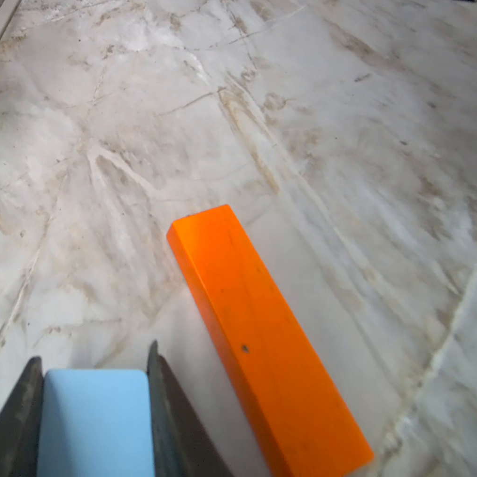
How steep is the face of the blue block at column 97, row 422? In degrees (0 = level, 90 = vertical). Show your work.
Normal (right, down, forward): (0.37, -0.51, -0.78)
Up: (0.39, -0.45, -0.81)
Result: 4 degrees
